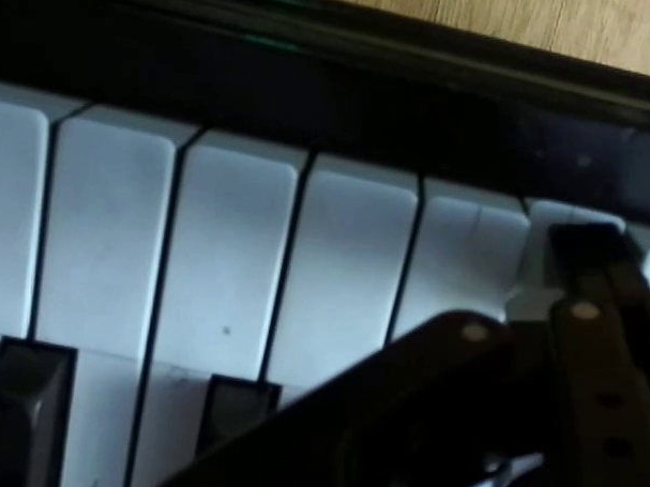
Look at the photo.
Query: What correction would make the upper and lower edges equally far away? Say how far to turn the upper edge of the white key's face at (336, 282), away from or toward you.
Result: Turn it away from me by 22°.
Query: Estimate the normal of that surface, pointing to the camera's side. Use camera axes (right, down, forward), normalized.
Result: [-0.08, 0.33, -0.94]
